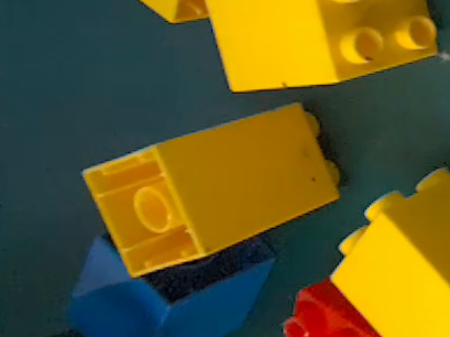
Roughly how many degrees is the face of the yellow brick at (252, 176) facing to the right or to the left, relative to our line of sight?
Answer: 27° to the right
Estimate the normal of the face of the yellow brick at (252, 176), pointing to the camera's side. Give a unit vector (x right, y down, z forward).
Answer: [0.43, -0.18, -0.88]
